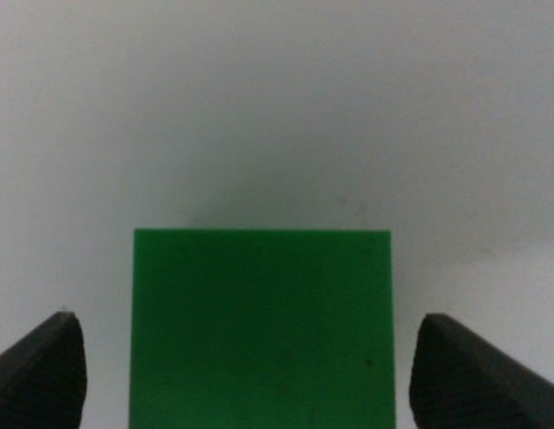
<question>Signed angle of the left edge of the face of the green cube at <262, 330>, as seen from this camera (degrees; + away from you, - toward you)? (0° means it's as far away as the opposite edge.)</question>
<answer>-4</answer>
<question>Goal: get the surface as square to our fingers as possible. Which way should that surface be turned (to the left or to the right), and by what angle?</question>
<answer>0 deg.</answer>
